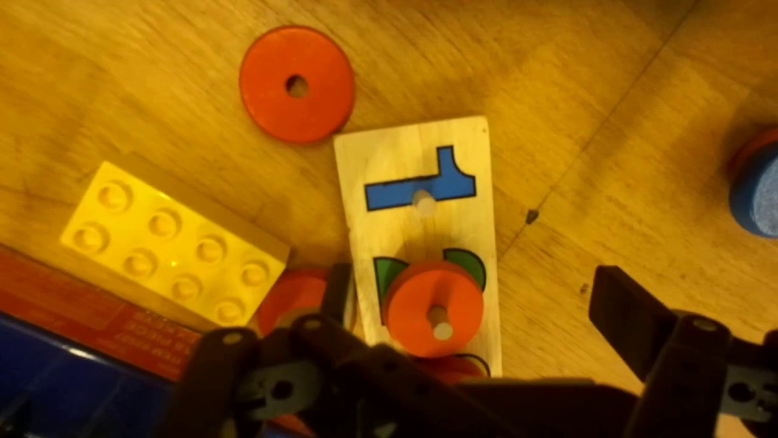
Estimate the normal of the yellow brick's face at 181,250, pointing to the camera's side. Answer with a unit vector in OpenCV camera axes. (0.11, 0.29, -0.95)
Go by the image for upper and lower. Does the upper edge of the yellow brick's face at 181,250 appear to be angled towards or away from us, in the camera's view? towards
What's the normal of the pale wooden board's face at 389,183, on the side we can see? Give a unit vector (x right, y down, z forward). (0.12, 0.28, -0.95)
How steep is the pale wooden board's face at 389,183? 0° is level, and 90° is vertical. 1 degree
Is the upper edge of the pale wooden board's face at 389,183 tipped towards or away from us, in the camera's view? towards
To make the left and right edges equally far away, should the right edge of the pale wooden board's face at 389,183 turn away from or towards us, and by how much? turn it towards us by 7 degrees
